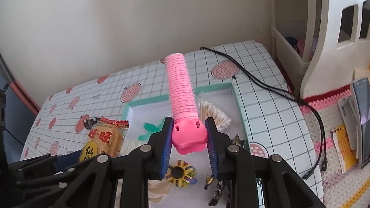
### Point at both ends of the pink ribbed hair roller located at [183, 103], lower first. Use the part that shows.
[193, 153] and [173, 53]

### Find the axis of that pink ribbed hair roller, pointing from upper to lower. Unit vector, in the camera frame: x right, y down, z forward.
(0.16, 0.82, -0.55)

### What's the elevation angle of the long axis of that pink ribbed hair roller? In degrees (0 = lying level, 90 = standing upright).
7 degrees.

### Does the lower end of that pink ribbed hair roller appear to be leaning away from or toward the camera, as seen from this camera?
Toward.

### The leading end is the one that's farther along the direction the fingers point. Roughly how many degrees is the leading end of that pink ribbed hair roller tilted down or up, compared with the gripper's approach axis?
Up by 33 degrees.

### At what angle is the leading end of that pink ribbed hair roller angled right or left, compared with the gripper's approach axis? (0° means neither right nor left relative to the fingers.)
Left by 12 degrees.

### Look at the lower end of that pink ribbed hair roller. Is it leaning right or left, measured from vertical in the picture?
Right.

